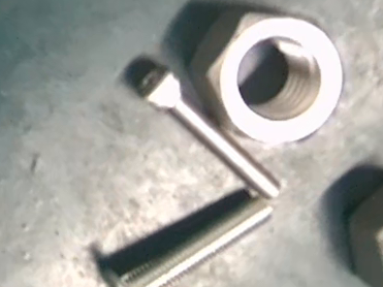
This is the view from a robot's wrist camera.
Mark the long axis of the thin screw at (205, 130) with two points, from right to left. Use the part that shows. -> (277, 196) and (141, 71)
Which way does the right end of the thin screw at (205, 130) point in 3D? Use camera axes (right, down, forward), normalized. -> [0.65, 0.60, 0.47]
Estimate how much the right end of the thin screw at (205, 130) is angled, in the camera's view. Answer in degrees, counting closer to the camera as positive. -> -29
